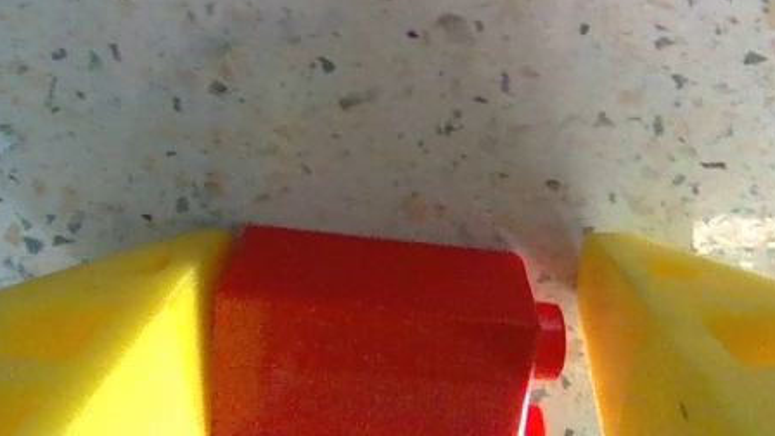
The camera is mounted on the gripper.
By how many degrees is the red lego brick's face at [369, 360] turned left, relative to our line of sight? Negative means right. 5
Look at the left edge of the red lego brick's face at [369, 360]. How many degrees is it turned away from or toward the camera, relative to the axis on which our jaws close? 1° away.
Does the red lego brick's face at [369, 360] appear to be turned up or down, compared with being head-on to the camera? Down.
